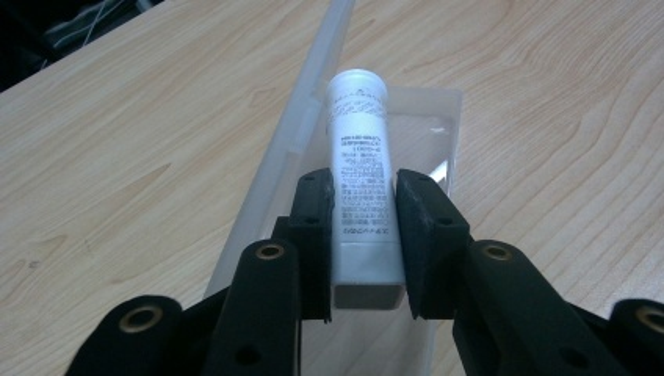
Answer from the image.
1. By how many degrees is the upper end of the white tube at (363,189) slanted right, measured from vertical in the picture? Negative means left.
-4
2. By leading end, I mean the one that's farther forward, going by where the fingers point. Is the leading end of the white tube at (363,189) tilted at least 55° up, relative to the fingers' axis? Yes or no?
no
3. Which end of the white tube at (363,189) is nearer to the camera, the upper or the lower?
lower
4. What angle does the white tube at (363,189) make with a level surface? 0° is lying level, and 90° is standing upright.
3°
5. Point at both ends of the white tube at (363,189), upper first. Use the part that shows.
(353,69) and (372,310)
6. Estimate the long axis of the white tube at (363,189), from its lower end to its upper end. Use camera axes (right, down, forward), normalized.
[-0.03, -0.89, 0.45]
